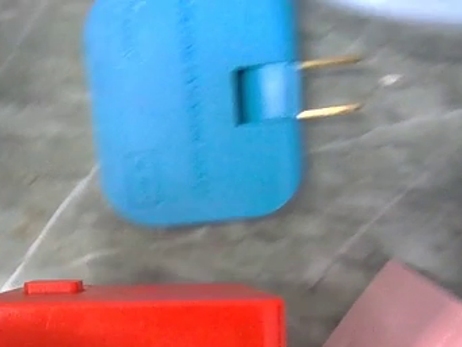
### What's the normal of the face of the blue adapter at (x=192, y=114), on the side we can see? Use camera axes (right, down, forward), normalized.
x=0.03, y=0.03, z=-1.00

